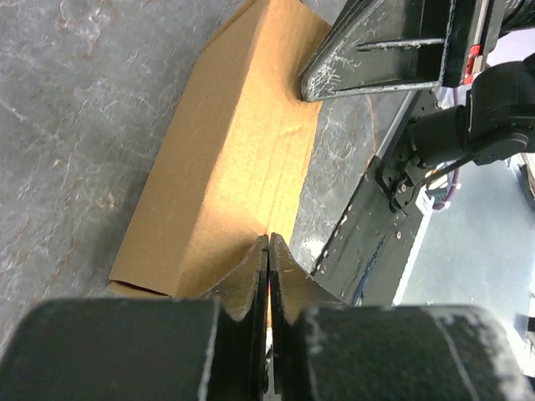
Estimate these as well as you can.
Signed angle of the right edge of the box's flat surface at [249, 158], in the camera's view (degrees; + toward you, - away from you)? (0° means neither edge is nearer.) -30
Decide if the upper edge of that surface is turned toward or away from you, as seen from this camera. away
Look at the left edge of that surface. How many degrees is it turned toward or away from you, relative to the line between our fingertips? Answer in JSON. {"direction": "toward", "degrees": 33}
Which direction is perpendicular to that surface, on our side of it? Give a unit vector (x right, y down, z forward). x=0.54, y=-0.11, z=-0.83
